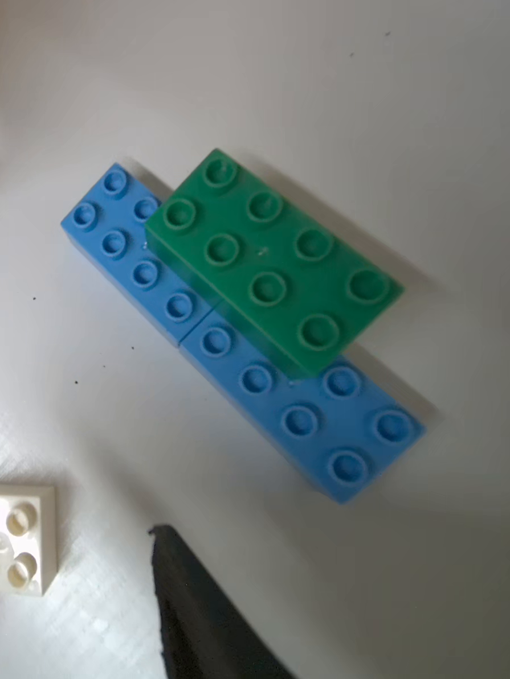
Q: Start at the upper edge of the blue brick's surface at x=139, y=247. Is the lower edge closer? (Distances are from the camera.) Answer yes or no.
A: Yes
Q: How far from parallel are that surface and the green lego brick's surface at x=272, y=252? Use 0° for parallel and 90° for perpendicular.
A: 2 degrees
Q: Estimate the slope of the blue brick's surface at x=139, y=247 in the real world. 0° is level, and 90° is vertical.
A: 1 degree
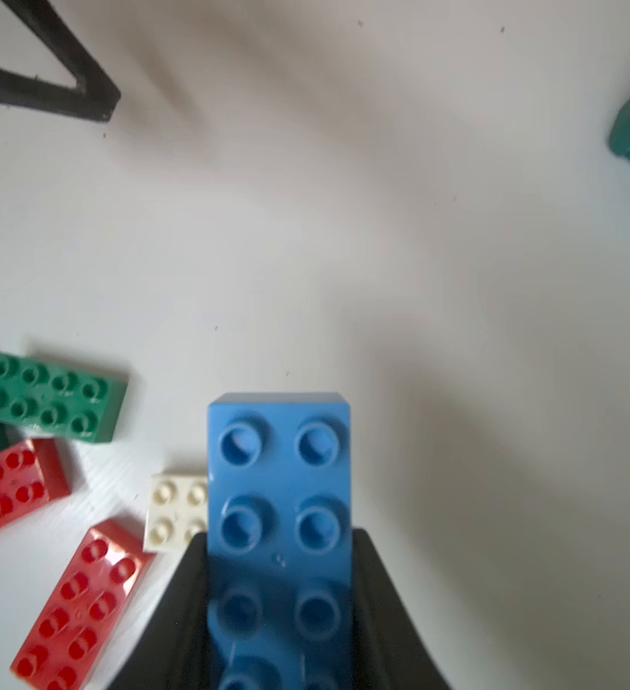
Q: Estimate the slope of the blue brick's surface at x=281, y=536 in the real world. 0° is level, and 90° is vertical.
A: 7 degrees
